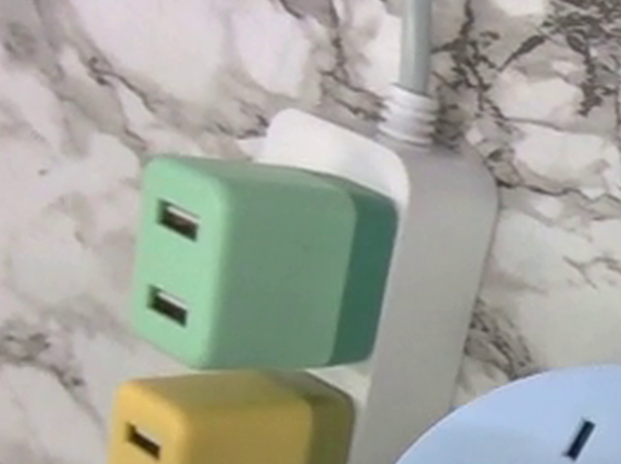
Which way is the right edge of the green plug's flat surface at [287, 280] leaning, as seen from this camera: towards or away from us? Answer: away
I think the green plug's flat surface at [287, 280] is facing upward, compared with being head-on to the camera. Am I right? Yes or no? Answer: no
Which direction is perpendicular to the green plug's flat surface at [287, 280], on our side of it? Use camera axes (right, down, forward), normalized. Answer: (0.63, 0.25, -0.74)
